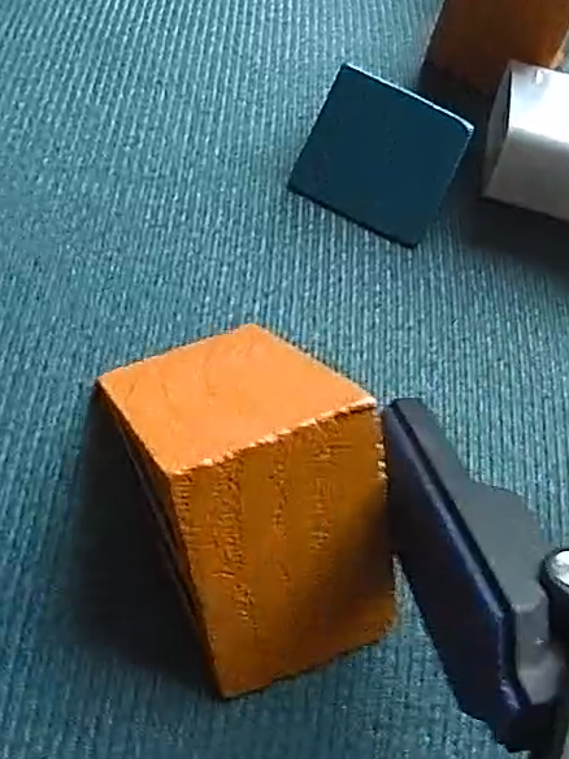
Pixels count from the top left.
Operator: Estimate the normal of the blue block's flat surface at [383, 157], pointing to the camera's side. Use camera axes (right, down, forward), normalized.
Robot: (-0.17, 0.27, -0.95)
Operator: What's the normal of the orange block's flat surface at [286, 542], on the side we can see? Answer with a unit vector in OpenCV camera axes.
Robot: (0.42, 0.30, -0.86)
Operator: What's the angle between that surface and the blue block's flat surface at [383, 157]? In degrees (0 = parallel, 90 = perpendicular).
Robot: 35°
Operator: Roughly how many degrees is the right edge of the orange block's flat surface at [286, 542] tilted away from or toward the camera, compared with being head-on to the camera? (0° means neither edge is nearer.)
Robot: 28° away
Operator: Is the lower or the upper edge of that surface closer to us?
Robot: Upper
